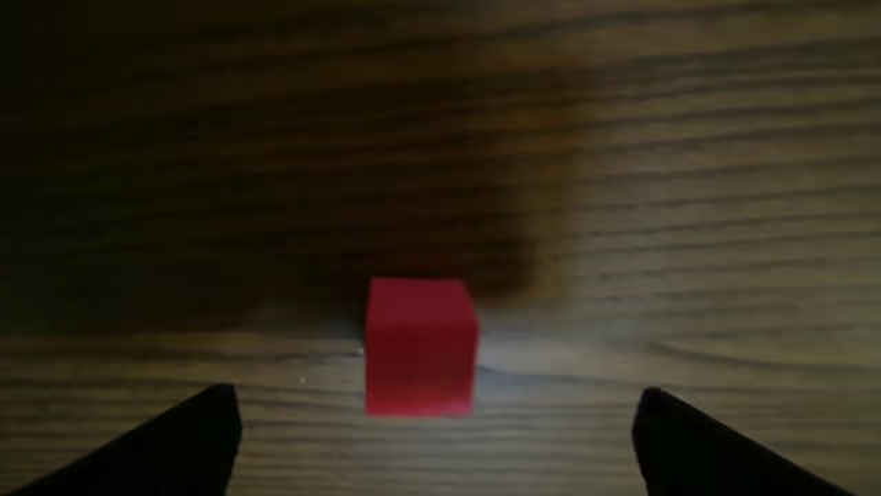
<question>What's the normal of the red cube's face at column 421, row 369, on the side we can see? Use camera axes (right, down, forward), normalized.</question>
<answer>[0.14, 0.24, -0.96]</answer>
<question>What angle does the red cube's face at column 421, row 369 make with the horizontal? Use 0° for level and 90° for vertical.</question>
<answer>4 deg.</answer>
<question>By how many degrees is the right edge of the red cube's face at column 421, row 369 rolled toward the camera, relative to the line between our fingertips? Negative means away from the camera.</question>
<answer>-11</answer>
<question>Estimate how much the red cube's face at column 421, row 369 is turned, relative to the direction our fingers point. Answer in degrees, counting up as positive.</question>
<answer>12</answer>
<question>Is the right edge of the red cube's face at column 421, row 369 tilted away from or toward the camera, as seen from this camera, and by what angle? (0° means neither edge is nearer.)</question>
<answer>7 deg away.</answer>
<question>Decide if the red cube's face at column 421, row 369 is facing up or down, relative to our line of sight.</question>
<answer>Down.</answer>
